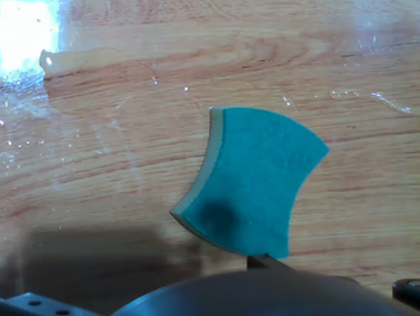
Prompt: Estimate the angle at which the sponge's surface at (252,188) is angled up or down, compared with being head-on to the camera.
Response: 8° down.

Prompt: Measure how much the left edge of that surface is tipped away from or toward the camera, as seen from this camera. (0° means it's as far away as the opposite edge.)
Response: 14° toward the camera.

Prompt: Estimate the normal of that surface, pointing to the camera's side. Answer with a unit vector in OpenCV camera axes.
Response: [0.19, 0.09, -0.98]

